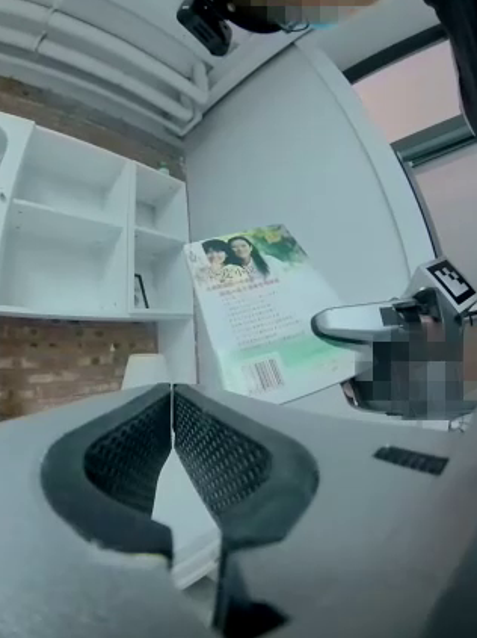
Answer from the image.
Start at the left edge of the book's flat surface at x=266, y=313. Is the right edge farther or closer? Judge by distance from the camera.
farther
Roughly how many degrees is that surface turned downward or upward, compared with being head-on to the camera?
upward by 24 degrees
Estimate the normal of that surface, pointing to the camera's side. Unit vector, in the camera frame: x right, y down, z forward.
(0.14, -0.37, -0.92)
